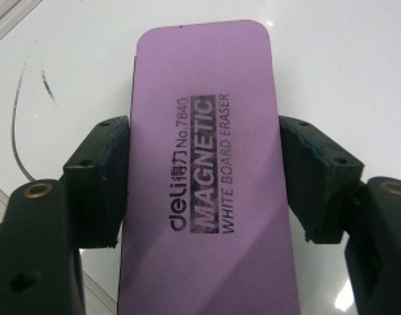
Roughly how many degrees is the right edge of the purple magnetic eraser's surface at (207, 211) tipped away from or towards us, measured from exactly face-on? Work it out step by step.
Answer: Normal (right, down, forward): (-0.08, -0.35, -0.93)
Result: 3° towards
